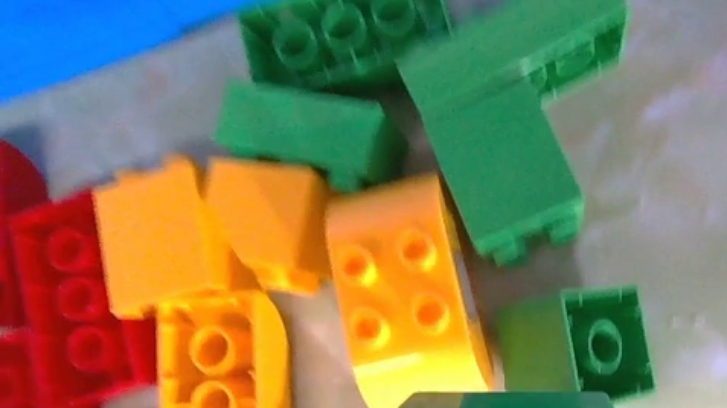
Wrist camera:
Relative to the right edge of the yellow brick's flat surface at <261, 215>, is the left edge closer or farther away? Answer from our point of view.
Farther away.
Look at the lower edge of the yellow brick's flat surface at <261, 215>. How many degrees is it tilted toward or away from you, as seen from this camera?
Toward me by 13°.
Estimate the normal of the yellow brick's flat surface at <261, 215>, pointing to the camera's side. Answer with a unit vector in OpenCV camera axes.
(-0.32, -0.22, -0.92)
